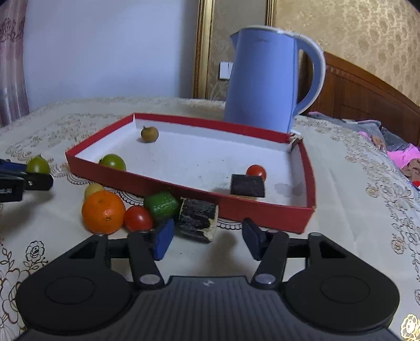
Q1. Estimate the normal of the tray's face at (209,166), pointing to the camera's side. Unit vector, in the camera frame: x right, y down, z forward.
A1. x=0.06, y=-0.83, z=-0.56

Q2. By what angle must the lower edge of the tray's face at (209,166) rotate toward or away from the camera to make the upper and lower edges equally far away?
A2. Turn it 57° away from the camera.

